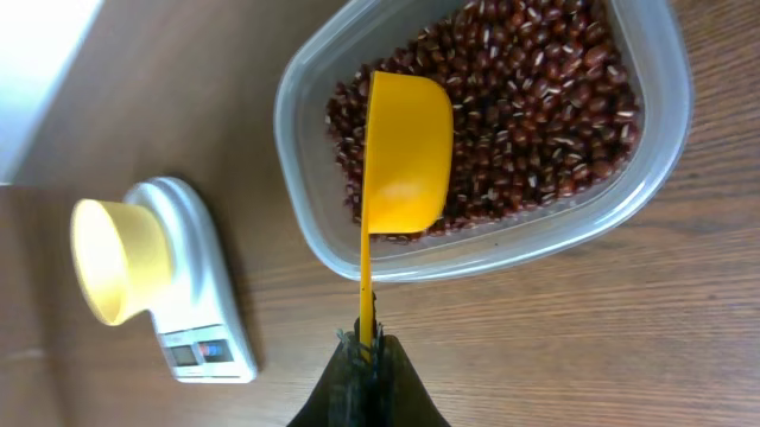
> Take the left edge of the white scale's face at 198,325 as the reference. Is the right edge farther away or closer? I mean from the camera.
closer
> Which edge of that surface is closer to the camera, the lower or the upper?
upper
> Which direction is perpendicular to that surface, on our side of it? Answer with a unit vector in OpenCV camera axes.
[-0.56, 0.20, -0.80]
